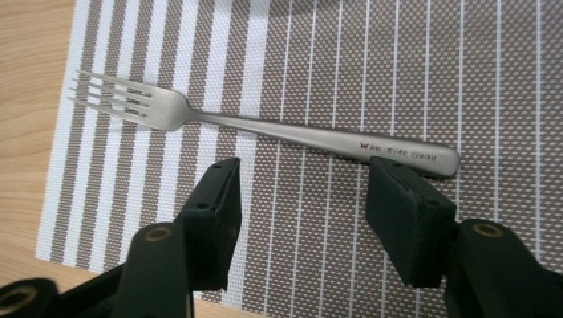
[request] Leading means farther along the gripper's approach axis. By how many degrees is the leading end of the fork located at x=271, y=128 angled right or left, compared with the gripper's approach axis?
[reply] 67 degrees left
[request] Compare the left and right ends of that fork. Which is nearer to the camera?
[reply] The right end
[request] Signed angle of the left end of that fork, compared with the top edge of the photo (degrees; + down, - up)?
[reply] -10
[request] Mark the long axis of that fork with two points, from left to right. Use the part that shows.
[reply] x=70, y=91 and x=459, y=163
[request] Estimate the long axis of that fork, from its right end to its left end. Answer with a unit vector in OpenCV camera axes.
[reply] x=-0.92, y=-0.20, z=0.34
